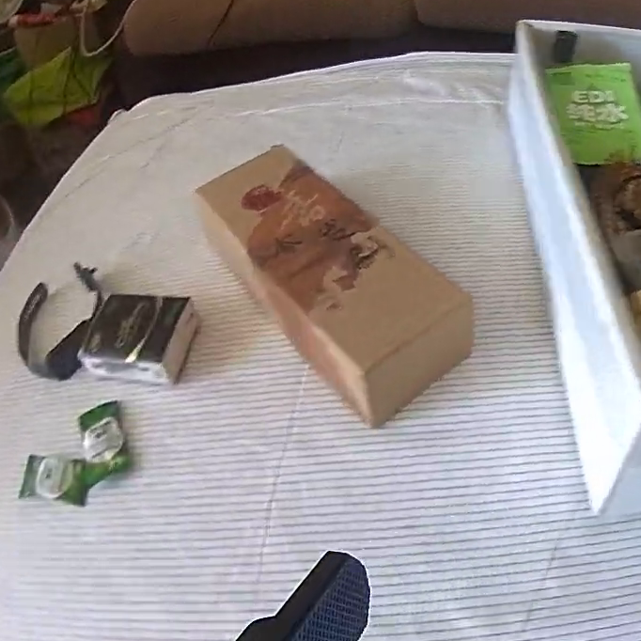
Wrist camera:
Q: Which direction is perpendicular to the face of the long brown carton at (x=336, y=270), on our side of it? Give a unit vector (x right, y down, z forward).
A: (-0.19, -0.66, -0.73)
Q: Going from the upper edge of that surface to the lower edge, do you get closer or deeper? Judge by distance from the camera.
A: closer
